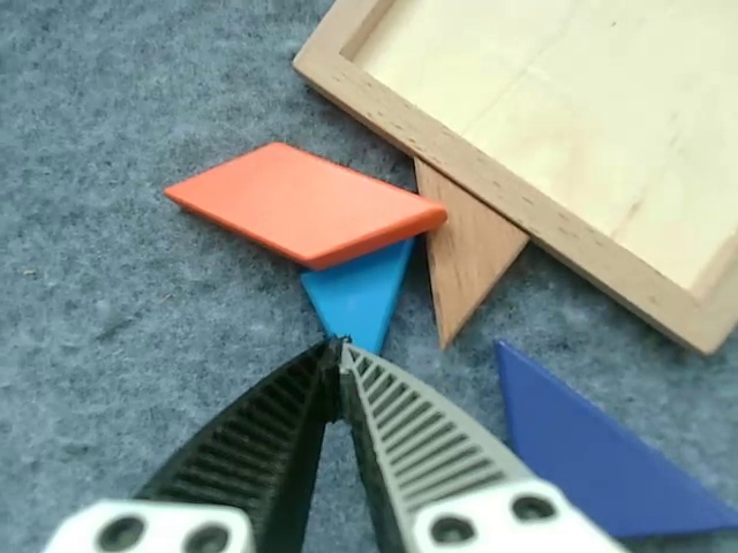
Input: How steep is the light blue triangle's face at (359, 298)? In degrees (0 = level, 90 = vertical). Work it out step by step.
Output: Normal (right, down, forward): x=-0.19, y=-0.11, z=-0.98
Up: x=-0.16, y=-0.05, z=-0.99
Result: 4°.
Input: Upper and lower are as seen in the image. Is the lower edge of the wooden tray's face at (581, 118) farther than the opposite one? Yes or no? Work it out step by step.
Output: Normal (right, down, forward): x=-0.14, y=-0.07, z=-0.99
Result: No.
